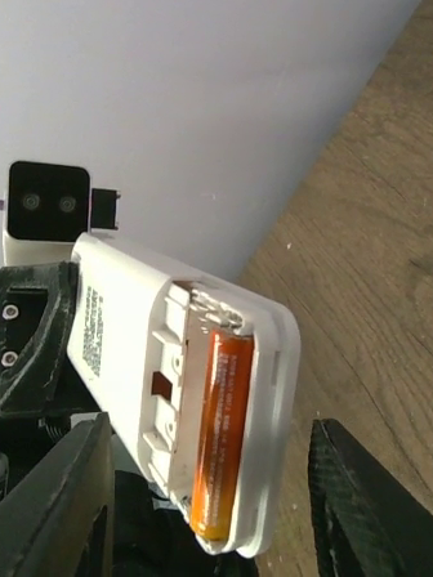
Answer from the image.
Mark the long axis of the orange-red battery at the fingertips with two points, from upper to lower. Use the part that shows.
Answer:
x=235, y=331 and x=207, y=539
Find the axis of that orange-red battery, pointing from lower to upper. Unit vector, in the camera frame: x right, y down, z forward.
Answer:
x=0.12, y=-0.97, z=-0.19
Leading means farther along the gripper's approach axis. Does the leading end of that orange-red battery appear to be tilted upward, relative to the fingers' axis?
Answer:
Yes.
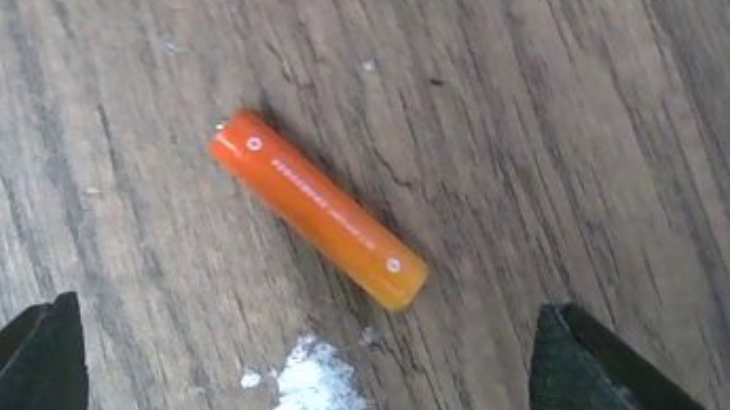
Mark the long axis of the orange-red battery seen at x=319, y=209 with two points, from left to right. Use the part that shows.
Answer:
x=225, y=126 and x=416, y=294
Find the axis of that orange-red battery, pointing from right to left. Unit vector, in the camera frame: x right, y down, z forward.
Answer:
x=-0.76, y=-0.65, z=-0.05
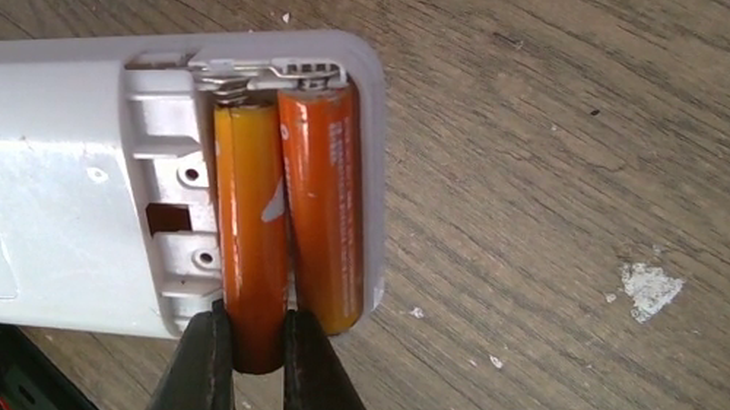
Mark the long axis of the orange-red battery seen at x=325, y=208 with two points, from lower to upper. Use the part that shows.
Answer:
x=331, y=333 and x=319, y=88
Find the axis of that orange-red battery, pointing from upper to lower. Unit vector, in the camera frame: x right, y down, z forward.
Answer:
x=0.01, y=0.89, z=0.46
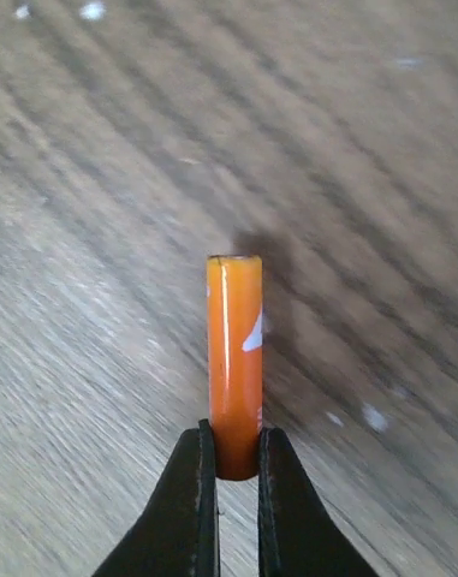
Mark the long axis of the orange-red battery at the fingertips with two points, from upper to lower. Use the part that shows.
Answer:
x=232, y=256 and x=236, y=480
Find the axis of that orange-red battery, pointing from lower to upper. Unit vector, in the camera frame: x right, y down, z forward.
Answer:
x=-0.02, y=-0.98, z=-0.18
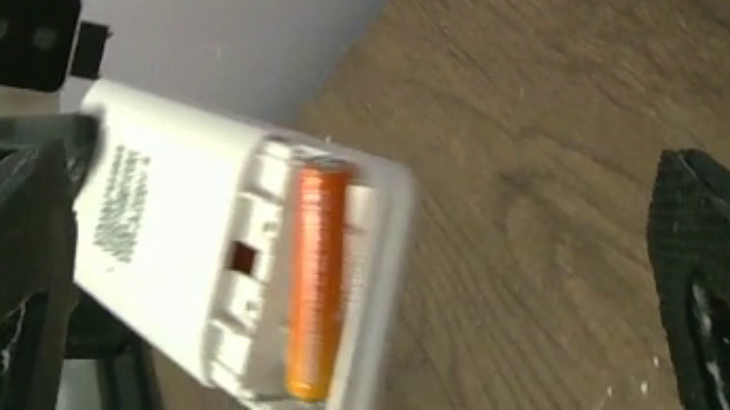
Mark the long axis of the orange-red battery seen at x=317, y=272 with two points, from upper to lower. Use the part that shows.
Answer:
x=321, y=157 and x=312, y=400
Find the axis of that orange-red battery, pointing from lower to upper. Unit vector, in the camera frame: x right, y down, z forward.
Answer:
x=0.03, y=-1.00, z=-0.09
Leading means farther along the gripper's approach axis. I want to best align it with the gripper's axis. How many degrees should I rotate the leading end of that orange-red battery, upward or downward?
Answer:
Turn it down by 50 degrees.
